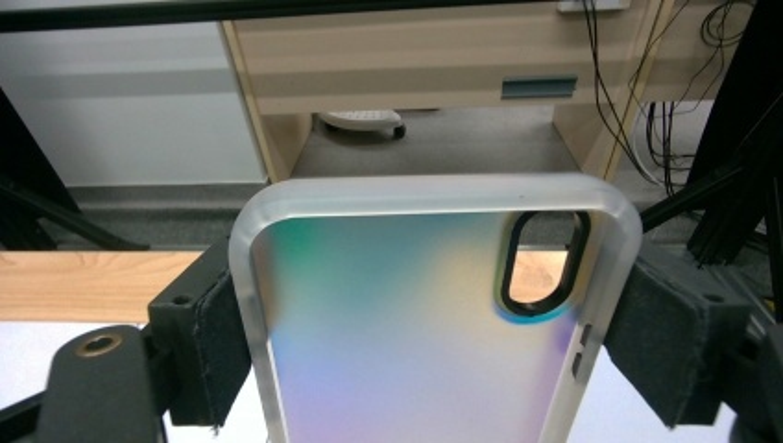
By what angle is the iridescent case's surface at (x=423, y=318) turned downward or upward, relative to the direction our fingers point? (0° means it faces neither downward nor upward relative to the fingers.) 11 degrees down
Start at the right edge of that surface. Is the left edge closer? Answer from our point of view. yes
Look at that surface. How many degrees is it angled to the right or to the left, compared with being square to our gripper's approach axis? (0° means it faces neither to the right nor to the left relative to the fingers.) 4 degrees right
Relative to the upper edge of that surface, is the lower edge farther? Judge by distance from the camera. yes
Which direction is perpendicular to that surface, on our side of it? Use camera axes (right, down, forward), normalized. [0.07, 0.47, -0.88]
